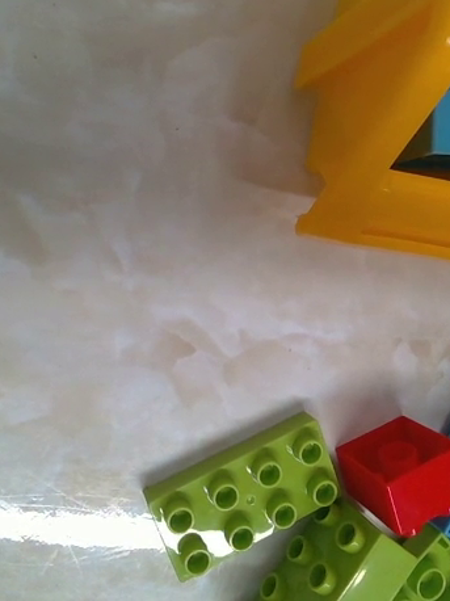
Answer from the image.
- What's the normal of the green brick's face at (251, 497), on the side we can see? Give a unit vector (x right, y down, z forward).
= (0.29, 0.02, -0.96)
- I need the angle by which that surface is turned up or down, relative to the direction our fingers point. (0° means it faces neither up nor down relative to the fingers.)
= 26° up.
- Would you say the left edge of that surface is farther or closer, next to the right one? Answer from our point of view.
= Closer.
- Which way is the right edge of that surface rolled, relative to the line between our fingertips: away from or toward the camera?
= Away from the camera.
